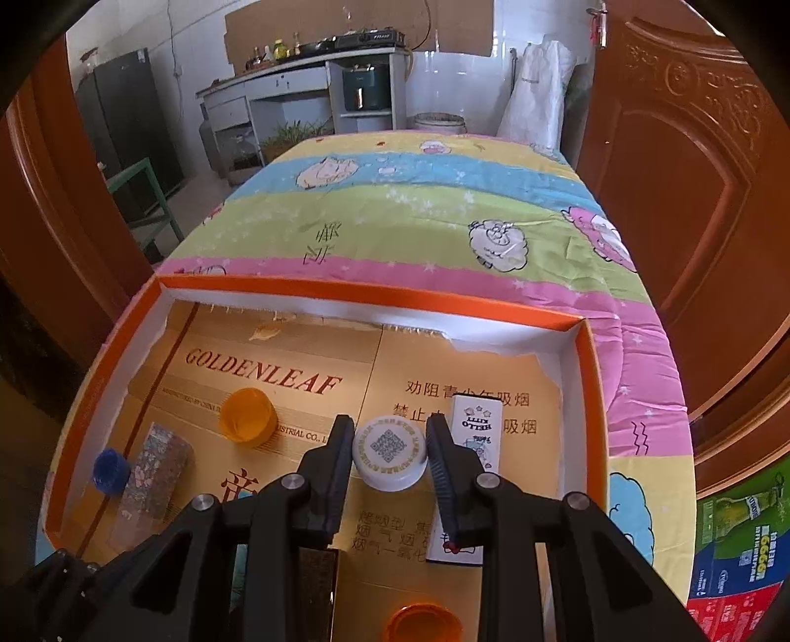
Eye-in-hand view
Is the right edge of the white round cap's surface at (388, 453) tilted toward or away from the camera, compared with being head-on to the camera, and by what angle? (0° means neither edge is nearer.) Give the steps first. Normal (right, down, forward): x=-0.04, y=-0.71, z=-0.71
Result: Toward by 3°
